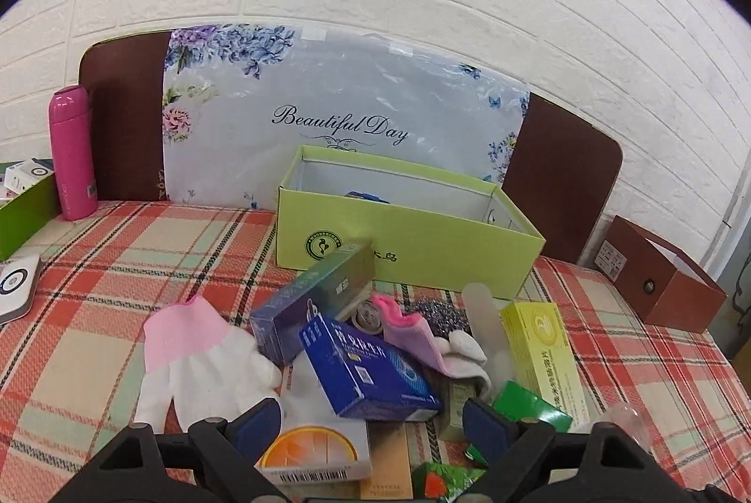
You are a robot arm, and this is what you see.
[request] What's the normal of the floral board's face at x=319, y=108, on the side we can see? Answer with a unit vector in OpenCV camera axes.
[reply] [0.09, 0.50, -0.86]
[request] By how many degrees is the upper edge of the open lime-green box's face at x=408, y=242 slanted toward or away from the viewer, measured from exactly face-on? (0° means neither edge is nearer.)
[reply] toward by 32 degrees
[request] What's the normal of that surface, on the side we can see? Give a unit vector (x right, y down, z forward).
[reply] [0.06, 0.55, -0.83]
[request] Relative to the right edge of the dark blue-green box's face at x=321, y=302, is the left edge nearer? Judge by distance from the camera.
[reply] yep
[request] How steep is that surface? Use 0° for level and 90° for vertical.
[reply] 66 degrees
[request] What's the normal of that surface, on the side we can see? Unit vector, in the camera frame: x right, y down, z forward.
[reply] [0.88, 0.03, -0.47]
